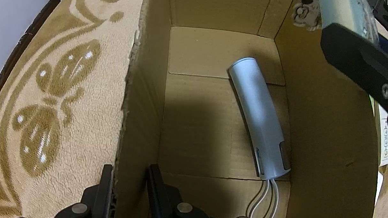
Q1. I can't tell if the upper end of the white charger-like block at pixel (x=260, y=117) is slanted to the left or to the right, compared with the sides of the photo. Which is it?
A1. left

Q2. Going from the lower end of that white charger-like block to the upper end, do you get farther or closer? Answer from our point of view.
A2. farther

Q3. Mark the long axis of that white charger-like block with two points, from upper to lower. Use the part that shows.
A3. (x=240, y=59) and (x=273, y=178)

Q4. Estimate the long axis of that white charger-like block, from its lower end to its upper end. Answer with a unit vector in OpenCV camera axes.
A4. [-0.22, -0.93, 0.30]

